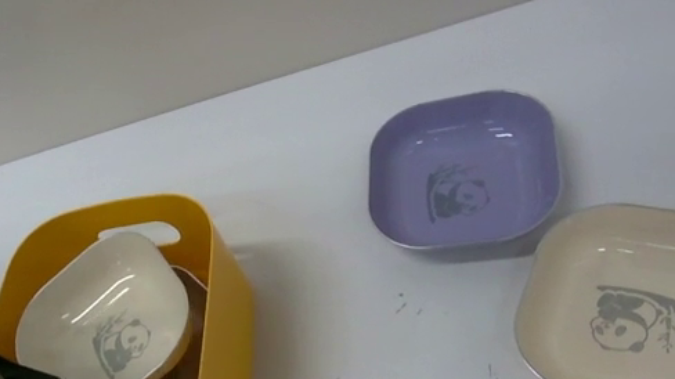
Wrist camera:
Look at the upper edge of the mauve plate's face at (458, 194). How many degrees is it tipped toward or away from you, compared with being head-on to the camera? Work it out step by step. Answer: Normal (right, down, forward): [-0.25, -0.54, -0.81]
Result: 32 degrees away.
